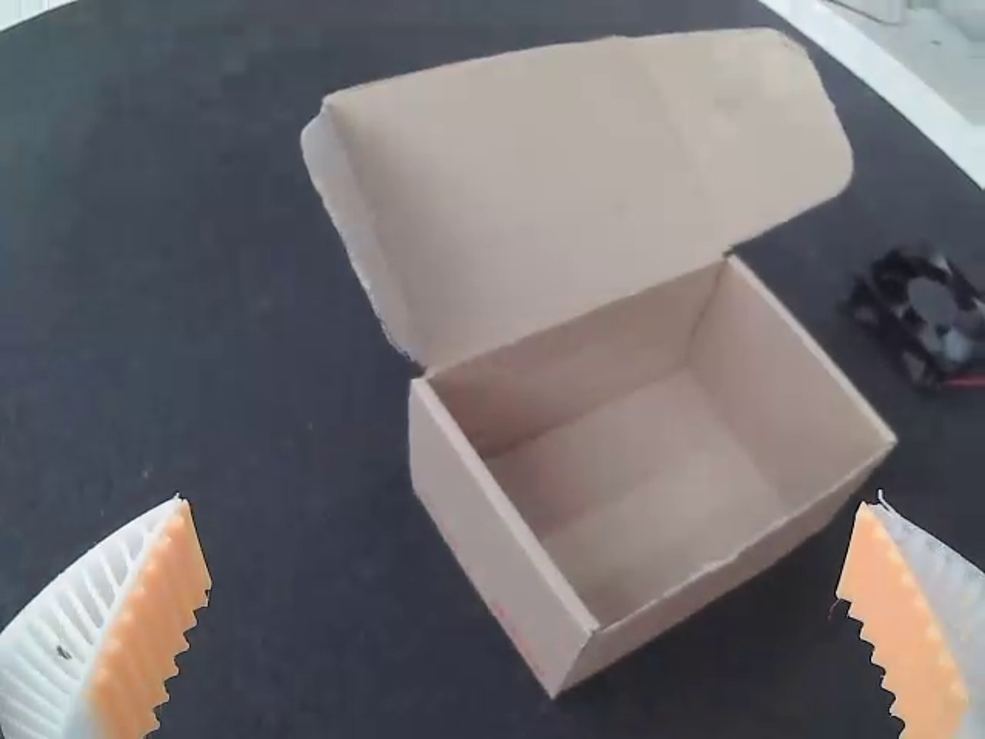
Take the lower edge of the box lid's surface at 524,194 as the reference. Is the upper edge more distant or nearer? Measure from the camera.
More distant.
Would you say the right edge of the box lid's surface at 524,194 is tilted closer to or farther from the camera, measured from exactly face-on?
Farther.
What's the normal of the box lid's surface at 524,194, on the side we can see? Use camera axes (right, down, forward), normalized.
(0.49, -0.10, -0.87)
